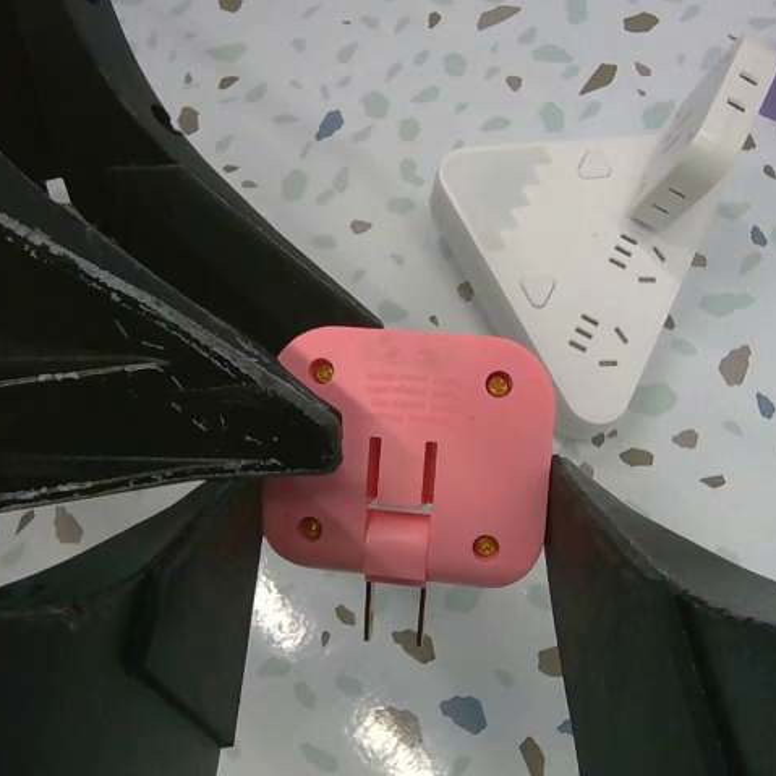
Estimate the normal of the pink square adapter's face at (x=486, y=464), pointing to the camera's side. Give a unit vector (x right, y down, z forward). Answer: [-0.16, -0.05, -0.99]
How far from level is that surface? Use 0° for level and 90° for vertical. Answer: 17 degrees
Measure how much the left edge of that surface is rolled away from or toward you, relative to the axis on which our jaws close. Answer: away by 7 degrees
